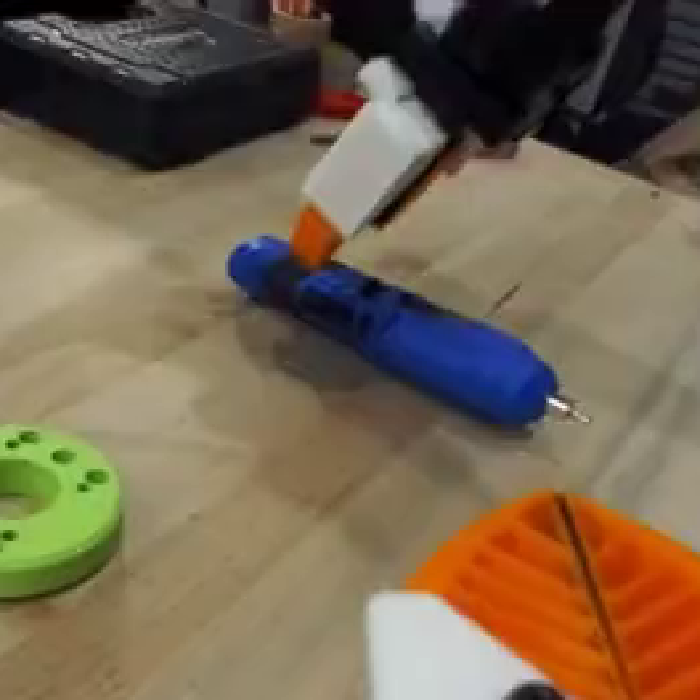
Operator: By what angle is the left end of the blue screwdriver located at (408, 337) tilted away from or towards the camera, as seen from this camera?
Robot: Away by 22 degrees
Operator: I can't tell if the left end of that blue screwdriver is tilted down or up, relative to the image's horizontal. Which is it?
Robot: Up
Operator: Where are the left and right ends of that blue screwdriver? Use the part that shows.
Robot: (230, 257) and (588, 418)
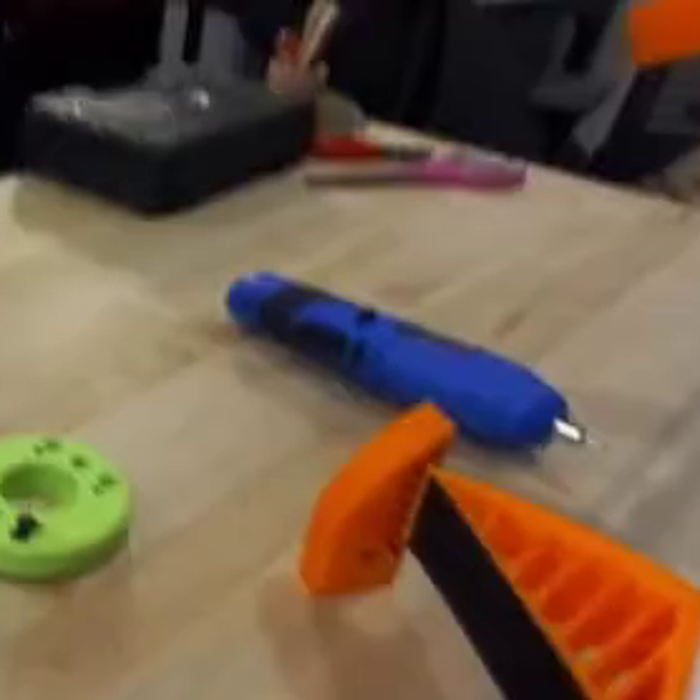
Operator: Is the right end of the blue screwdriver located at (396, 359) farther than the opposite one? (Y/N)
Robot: N
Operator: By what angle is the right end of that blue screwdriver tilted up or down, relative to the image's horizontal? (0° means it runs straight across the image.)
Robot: Down by 24 degrees
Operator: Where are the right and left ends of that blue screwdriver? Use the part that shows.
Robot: (584, 441) and (230, 287)
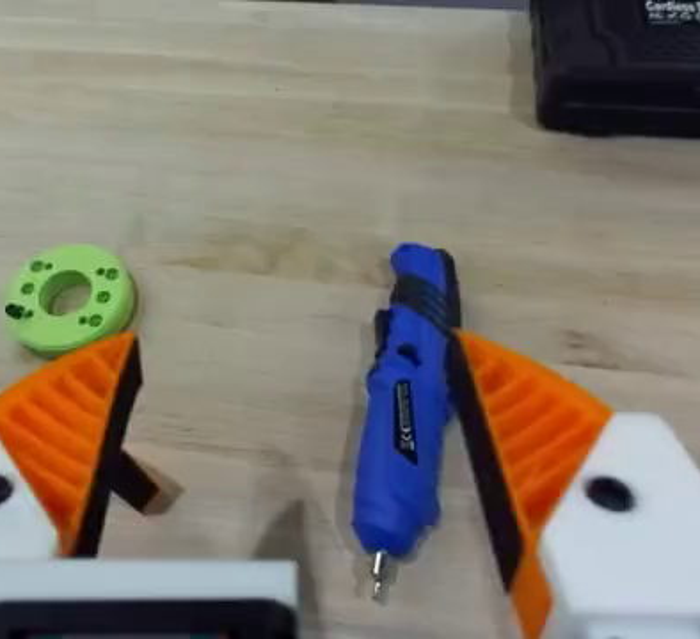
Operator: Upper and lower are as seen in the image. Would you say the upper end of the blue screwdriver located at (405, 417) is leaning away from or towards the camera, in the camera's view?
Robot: Away
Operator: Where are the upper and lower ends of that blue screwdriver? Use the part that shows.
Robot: (429, 245) and (380, 601)
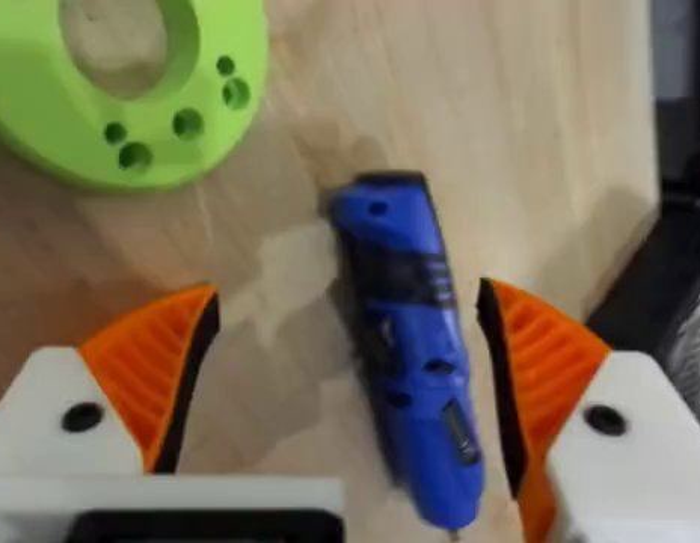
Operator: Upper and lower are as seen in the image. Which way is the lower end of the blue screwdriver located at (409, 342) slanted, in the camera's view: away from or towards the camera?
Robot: Away
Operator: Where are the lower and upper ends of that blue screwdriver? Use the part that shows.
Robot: (447, 531) and (375, 171)
